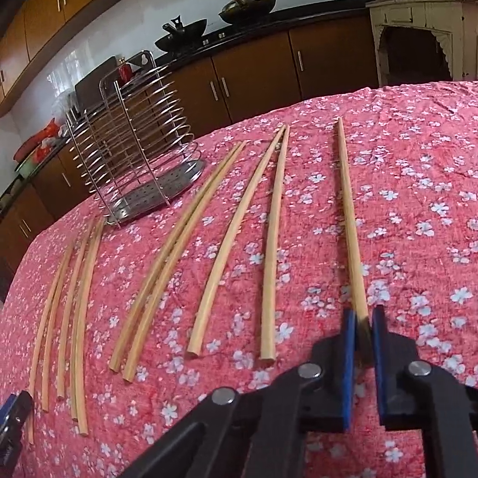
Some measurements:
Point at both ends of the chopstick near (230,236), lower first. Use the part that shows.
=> (192,354) and (284,124)
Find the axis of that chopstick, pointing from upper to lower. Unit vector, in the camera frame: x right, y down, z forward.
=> [-0.28, 0.72, -0.63]
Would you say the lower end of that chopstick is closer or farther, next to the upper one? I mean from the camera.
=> closer
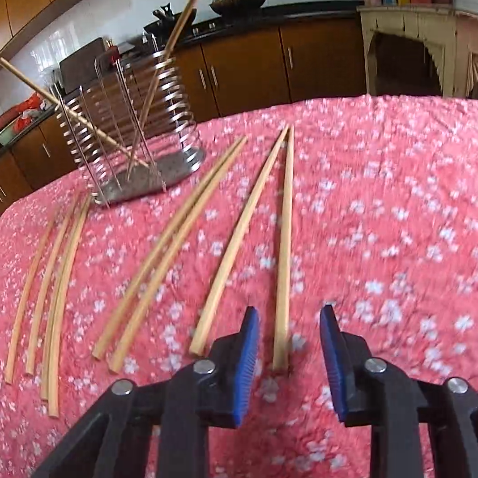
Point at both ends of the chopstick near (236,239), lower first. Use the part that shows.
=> (193,355) and (286,125)
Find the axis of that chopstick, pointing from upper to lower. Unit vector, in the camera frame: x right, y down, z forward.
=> [-0.29, 0.73, -0.61]
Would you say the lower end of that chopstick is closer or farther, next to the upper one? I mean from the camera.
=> closer
